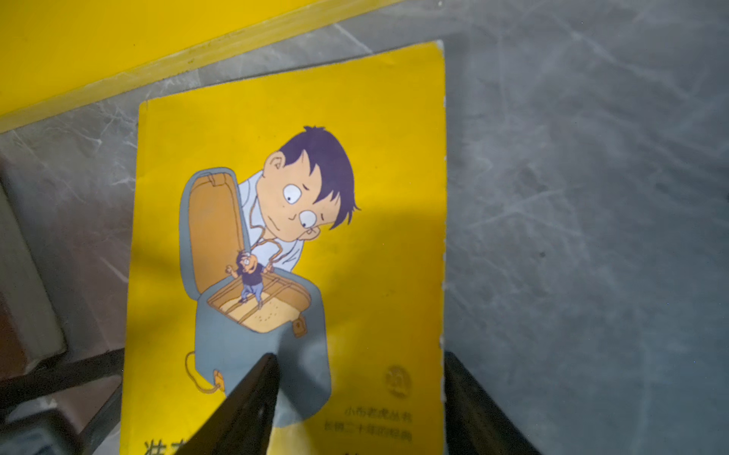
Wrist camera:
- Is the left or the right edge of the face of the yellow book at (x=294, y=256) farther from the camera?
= the left edge
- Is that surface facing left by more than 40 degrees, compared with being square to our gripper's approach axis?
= nope
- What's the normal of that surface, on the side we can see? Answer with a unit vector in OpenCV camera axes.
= x=-0.25, y=-0.05, z=-0.97
